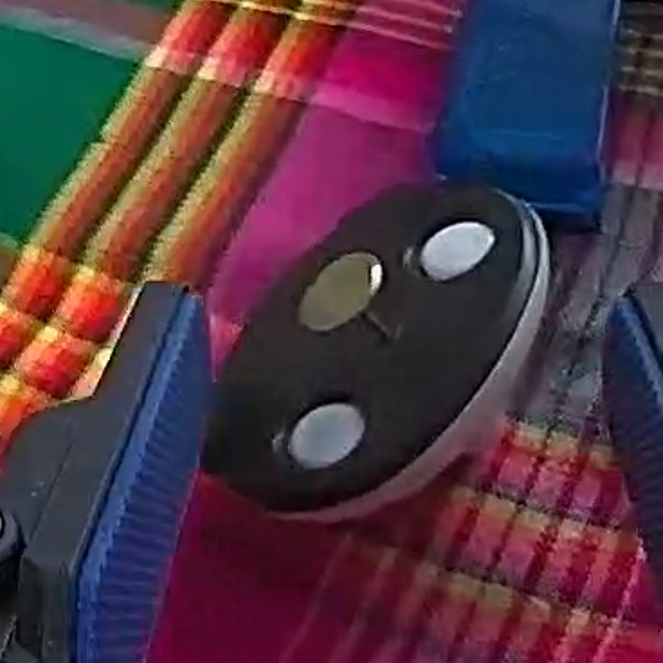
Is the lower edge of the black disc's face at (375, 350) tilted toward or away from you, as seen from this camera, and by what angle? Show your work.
Normal (right, down, forward): (-0.46, -0.50, -0.73)
Result: toward by 33°
